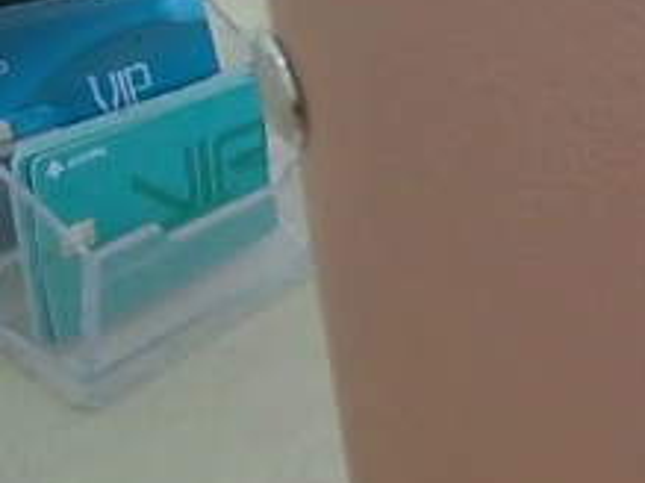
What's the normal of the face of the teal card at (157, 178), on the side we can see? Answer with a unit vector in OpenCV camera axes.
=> x=0.82, y=0.19, z=-0.54
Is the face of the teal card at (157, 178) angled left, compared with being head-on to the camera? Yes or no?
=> no
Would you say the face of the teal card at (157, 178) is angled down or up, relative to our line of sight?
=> down
